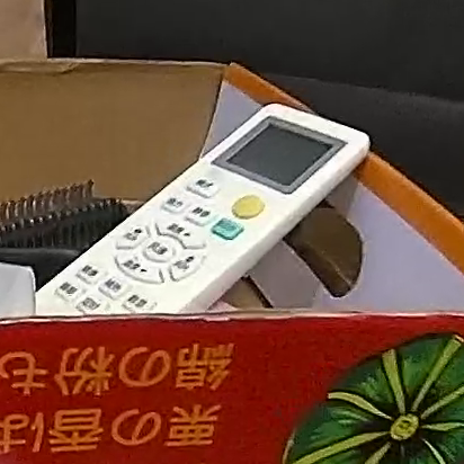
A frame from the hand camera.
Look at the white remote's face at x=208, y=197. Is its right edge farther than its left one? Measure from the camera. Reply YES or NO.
NO
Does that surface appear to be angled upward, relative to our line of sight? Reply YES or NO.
YES
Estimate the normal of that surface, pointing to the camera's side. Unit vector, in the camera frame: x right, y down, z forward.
[-0.23, -0.75, -0.62]
